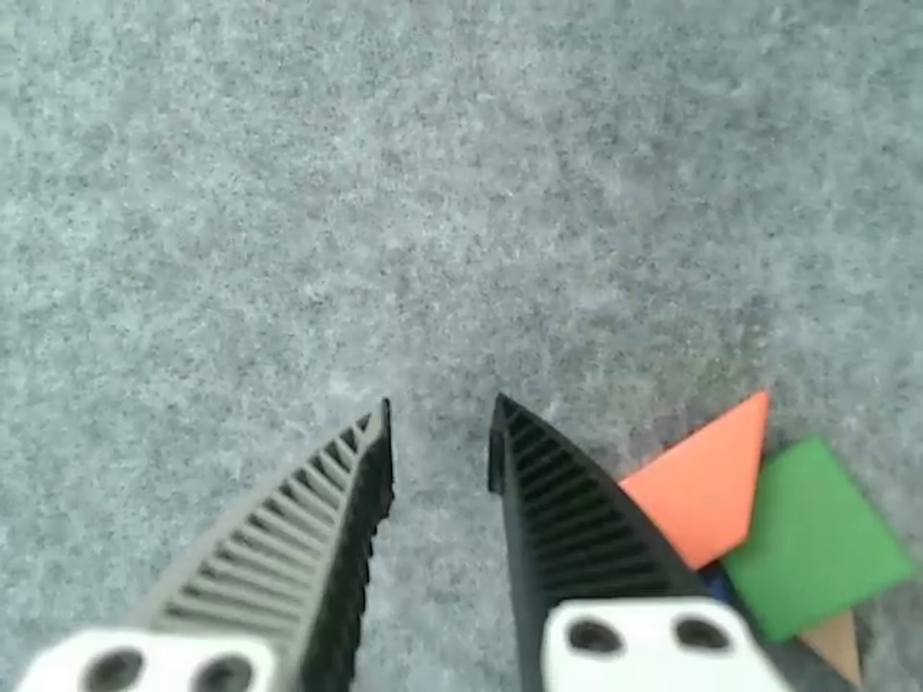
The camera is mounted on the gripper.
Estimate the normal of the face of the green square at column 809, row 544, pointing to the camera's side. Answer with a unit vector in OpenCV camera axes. (-0.32, -0.31, -0.90)
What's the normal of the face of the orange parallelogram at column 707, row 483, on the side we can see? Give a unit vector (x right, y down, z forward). (-0.41, -0.31, -0.86)
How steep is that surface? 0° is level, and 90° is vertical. 28°
